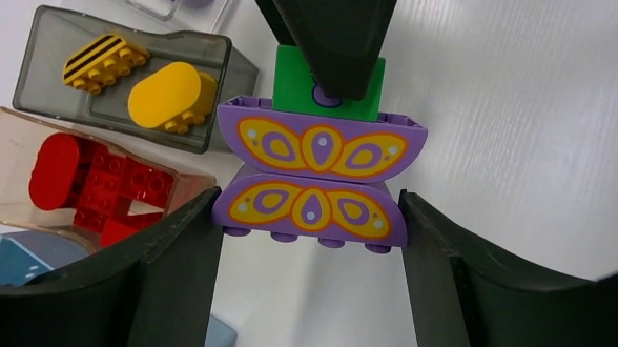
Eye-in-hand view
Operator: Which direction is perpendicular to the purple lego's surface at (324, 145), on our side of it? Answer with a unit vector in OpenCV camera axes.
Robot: [-0.02, 0.31, -0.95]
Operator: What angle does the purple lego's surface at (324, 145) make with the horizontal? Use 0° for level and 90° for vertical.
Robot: 23 degrees
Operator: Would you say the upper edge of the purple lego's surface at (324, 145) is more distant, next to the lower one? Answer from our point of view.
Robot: no
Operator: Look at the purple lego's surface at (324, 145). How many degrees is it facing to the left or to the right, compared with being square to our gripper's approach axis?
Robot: 2 degrees to the right
